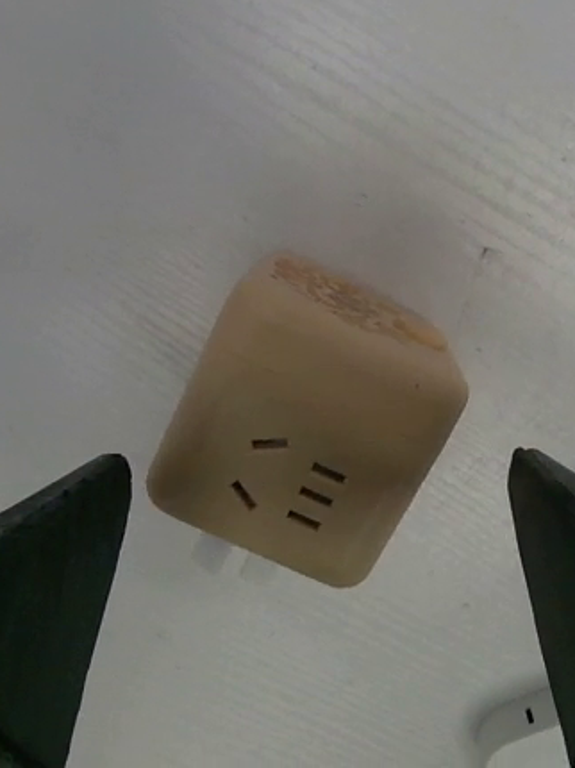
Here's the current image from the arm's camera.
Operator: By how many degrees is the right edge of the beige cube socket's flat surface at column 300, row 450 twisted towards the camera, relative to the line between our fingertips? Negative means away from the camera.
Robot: 0
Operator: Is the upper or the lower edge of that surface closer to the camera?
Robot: The upper edge
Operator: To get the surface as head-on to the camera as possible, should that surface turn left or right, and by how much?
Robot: Turn it 5° right
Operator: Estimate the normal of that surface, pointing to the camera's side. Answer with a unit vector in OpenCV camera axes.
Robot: [-0.09, 0.32, -0.94]
